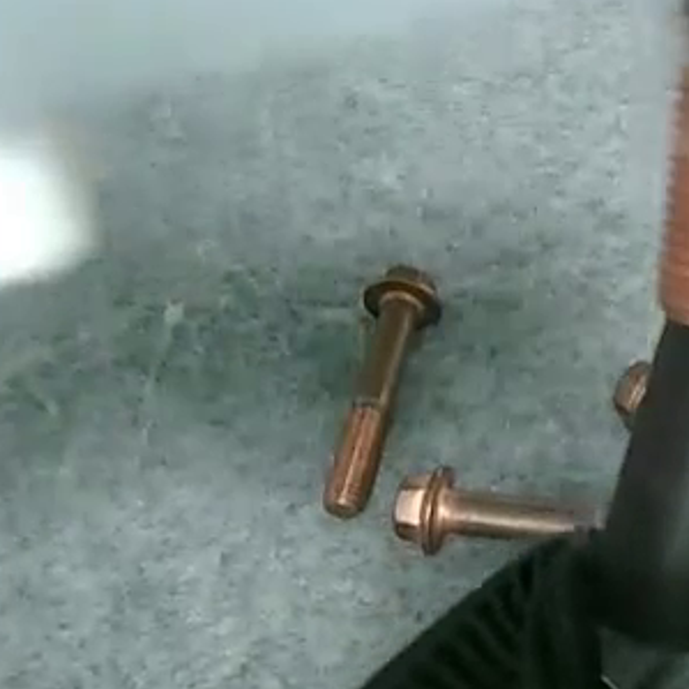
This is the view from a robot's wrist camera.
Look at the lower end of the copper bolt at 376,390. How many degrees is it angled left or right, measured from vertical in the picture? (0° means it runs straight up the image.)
left by 16 degrees
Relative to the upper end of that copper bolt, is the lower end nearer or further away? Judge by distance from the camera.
nearer
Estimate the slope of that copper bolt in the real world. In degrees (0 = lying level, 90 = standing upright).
5 degrees
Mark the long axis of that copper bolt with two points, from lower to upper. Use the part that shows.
339,517 and 412,268
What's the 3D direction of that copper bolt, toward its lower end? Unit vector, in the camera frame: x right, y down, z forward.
[-0.23, 0.75, -0.62]
